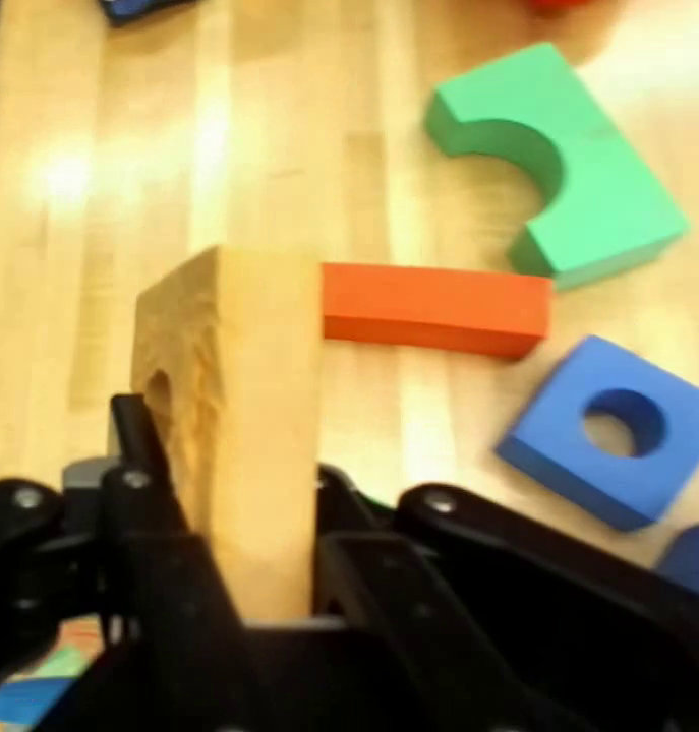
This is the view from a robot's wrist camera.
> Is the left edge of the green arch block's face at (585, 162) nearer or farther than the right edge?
Nearer.
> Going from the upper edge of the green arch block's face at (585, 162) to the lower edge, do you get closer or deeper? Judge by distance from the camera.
Closer.
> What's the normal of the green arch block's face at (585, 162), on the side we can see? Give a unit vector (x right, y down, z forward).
x=0.10, y=-0.33, z=-0.94
